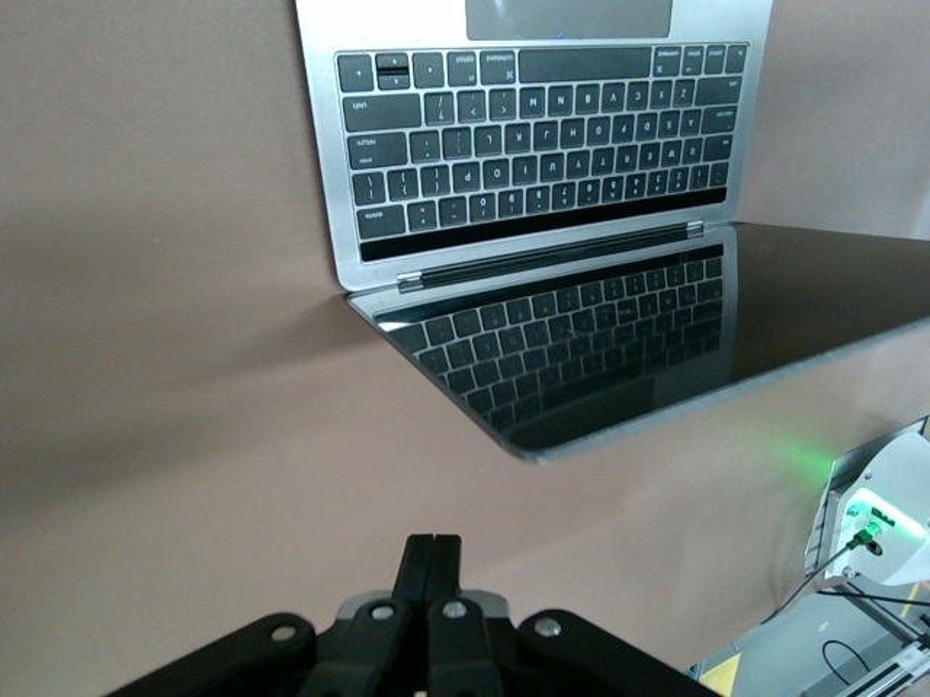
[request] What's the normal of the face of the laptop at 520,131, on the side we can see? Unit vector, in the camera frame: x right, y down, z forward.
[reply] [0.42, 0.37, -0.83]
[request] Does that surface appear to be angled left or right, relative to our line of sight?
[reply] Right.
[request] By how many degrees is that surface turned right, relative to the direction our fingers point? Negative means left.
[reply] 26
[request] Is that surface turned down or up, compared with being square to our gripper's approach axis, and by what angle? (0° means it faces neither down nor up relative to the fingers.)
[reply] 20 deg down.
